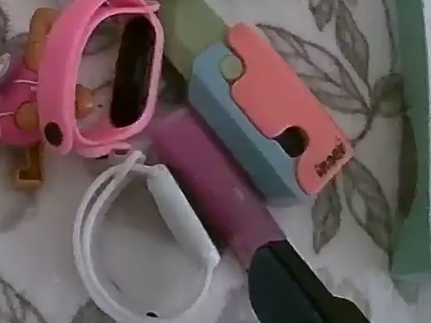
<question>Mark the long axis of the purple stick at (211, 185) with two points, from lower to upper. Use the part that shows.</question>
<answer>(262, 256) and (159, 114)</answer>
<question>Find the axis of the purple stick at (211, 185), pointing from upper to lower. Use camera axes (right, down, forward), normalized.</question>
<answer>x=0.60, y=0.80, z=0.00</answer>
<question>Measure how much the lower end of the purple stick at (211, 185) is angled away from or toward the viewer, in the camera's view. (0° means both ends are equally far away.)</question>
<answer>2 degrees away</answer>
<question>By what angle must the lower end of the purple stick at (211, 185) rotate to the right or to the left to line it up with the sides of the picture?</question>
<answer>Turn it 36 degrees left</answer>
